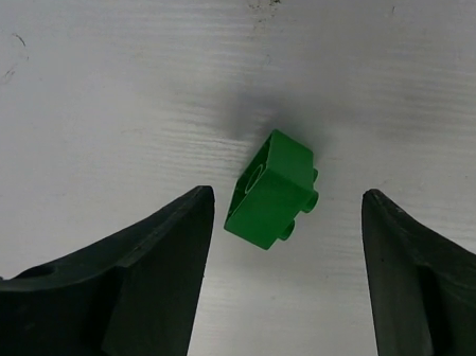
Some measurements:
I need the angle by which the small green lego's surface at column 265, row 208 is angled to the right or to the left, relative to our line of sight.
7 degrees left
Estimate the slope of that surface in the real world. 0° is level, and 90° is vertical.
1 degree
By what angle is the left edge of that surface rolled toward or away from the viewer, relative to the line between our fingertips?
2 degrees away
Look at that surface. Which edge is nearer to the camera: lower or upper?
upper
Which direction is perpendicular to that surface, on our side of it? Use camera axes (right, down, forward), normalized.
x=-0.16, y=0.52, z=-0.84
